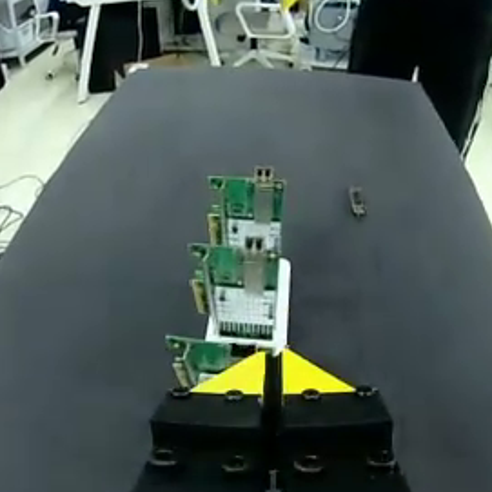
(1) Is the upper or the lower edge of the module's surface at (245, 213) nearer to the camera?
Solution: The upper edge.
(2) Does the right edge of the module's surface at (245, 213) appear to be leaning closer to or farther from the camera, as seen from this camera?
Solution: Closer to the camera.
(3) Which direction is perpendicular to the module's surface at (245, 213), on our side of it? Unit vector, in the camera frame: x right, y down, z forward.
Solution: (-0.17, 0.75, -0.64)
